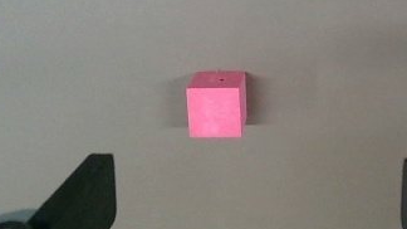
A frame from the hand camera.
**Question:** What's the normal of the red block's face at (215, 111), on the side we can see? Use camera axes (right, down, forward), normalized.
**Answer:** x=-0.19, y=0.38, z=-0.91

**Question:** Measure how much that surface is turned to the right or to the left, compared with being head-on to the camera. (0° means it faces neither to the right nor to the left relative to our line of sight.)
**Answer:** 11 degrees left

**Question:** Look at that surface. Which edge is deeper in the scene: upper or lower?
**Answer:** lower

